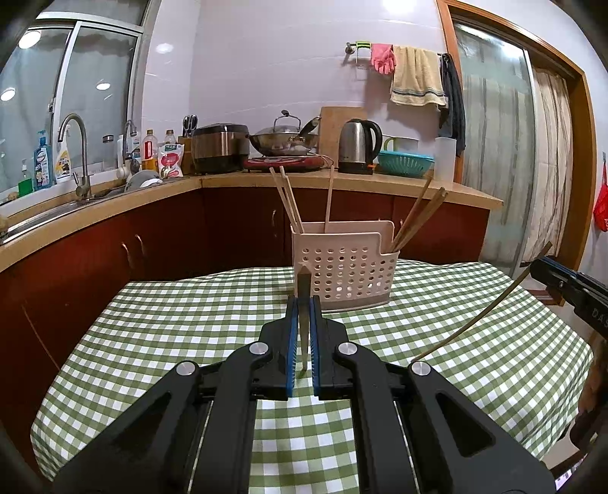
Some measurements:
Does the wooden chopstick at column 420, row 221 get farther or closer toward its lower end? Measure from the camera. farther
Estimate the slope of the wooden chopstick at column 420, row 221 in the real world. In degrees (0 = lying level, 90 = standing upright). 60 degrees
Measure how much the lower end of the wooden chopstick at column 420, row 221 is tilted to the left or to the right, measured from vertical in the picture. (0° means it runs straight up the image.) 39 degrees to the left
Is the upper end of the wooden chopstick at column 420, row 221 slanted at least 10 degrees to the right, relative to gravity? yes
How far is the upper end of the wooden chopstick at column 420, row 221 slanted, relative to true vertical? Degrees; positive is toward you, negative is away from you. 8
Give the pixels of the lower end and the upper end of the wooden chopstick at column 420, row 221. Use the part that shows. column 394, row 252 and column 445, row 189
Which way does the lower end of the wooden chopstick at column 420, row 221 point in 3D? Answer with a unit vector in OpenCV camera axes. [-0.38, 0.67, 0.64]
